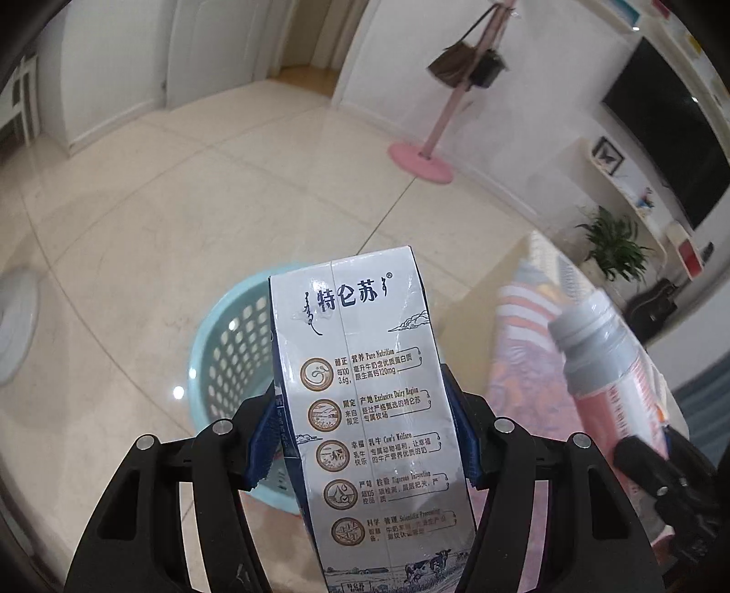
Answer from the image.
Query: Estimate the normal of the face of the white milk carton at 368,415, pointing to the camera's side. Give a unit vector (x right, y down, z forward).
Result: (-0.06, -0.32, -0.94)
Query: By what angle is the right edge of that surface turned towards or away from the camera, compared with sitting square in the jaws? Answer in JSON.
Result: {"direction": "towards", "degrees": 4}
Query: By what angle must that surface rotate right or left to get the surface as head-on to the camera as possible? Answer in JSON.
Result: {"turn": "right", "degrees": 3}
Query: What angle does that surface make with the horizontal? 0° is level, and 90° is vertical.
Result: 27 degrees
